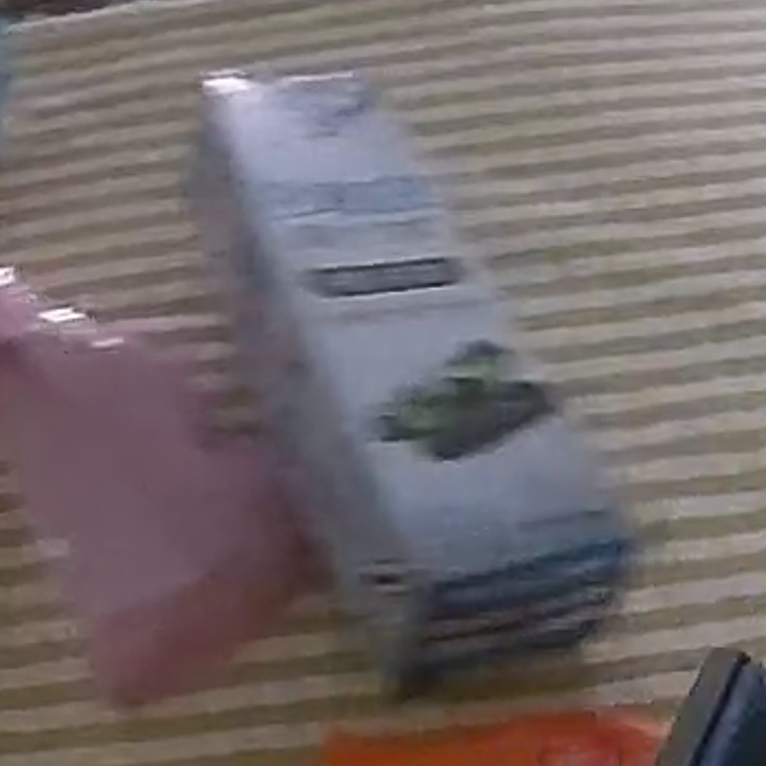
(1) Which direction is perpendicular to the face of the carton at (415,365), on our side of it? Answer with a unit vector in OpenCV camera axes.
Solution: x=0.22, y=-0.68, z=-0.70
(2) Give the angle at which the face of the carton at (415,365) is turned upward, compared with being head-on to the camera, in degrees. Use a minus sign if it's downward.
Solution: 45
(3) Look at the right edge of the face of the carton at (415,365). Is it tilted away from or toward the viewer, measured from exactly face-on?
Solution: Away
